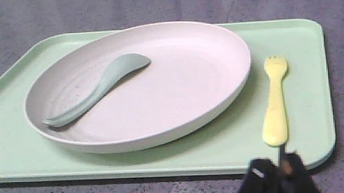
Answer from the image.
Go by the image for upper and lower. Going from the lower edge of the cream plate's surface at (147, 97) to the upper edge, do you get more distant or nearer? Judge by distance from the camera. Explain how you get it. Normal (right, down, forward): (-0.20, -0.79, -0.57)
Result: more distant
